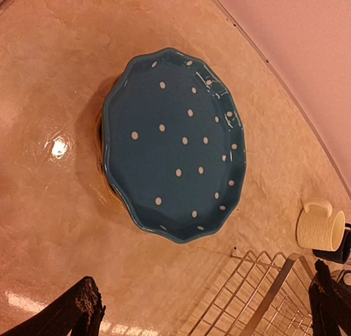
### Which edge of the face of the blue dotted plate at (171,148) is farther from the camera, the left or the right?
right

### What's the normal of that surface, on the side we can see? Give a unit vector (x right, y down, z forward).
[0.68, -0.04, -0.73]

